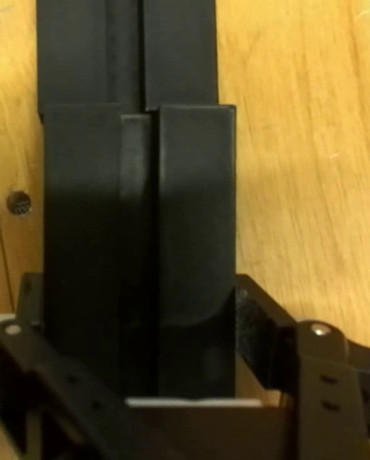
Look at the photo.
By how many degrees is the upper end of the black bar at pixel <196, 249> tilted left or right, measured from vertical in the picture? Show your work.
Ends: upper <195, 103>; lower <197, 398>
Result: 0°.
